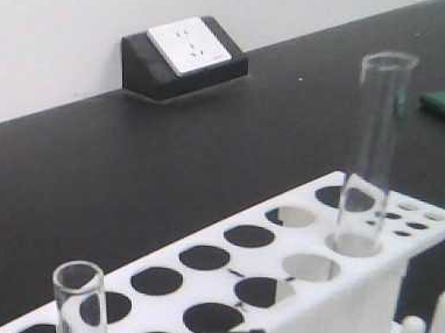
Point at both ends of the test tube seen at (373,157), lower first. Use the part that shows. (351,256) and (395,51)
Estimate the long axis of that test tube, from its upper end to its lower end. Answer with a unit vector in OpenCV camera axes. (-0.03, 0.87, 0.49)
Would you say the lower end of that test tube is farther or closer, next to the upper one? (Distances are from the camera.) farther
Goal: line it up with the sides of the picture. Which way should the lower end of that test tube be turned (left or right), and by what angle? turn it 12 deg right
